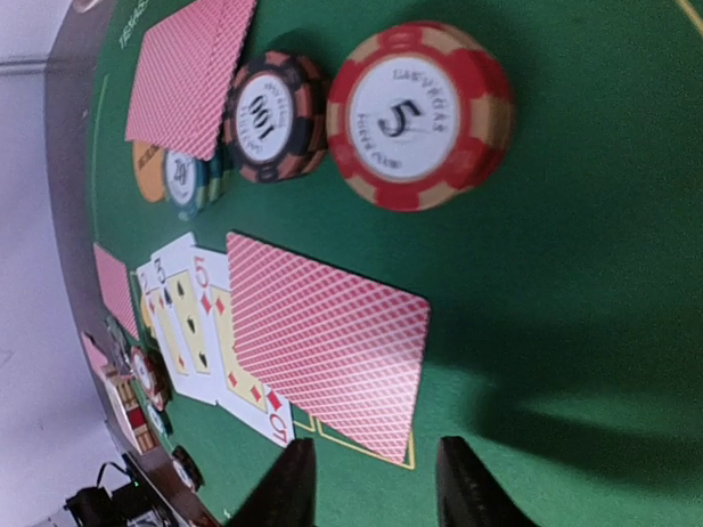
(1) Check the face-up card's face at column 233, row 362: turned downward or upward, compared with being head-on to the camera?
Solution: Down
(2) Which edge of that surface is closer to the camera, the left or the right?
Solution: Right
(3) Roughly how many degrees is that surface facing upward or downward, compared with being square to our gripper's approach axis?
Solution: Up by 10°
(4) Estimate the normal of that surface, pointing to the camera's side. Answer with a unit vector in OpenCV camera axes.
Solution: x=-0.62, y=0.23, z=-0.74
